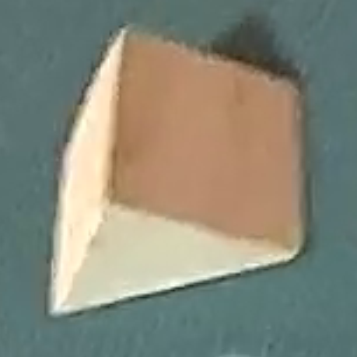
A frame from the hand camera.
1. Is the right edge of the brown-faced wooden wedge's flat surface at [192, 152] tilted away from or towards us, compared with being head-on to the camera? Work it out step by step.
Normal (right, down, forward): [0.35, -0.53, -0.77]
Result: away
